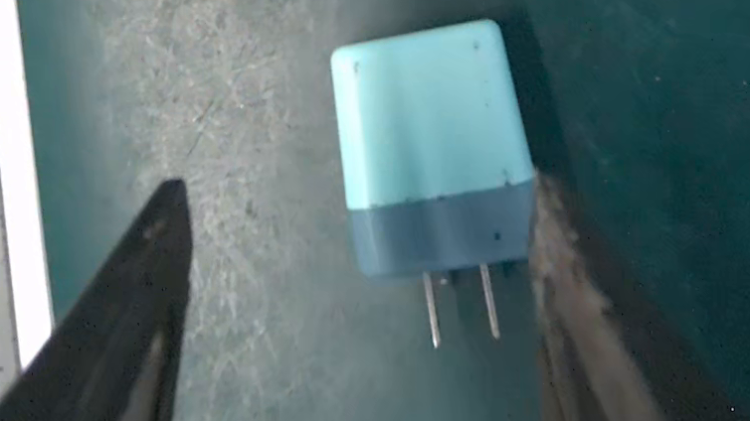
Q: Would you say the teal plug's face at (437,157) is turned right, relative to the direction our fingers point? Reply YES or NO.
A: NO
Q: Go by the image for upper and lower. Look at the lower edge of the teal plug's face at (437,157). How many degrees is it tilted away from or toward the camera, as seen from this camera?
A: 9 deg away.
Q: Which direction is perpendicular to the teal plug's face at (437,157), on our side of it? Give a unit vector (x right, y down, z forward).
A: [-0.08, 0.22, -0.97]
